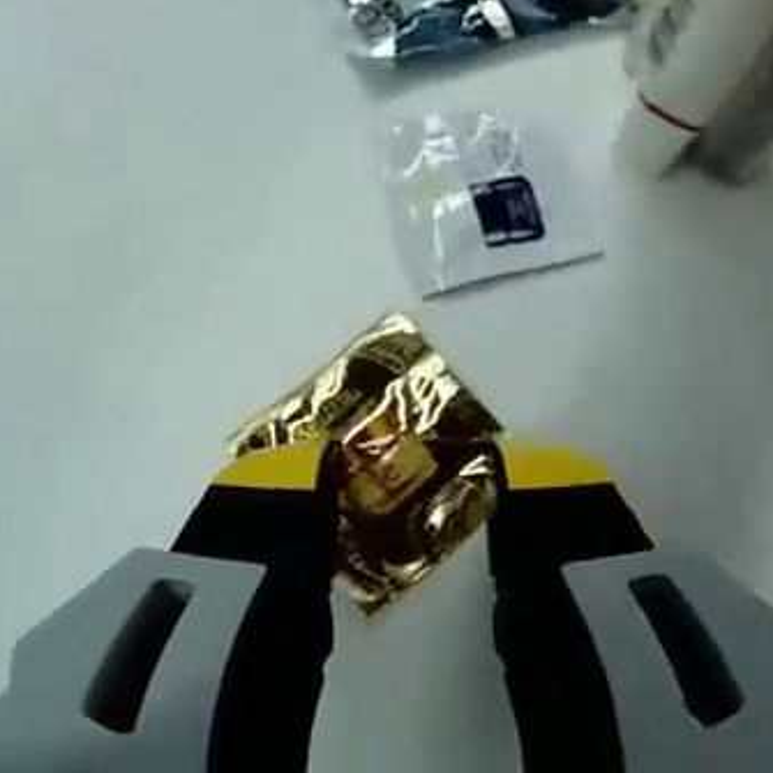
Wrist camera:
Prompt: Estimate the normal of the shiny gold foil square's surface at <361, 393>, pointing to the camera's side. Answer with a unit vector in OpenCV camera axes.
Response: [-0.02, -0.12, -0.99]

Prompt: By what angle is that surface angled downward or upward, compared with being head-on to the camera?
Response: 6° upward.

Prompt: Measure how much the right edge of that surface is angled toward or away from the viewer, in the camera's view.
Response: 4° toward the viewer.

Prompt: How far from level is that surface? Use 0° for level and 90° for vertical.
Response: 0°.

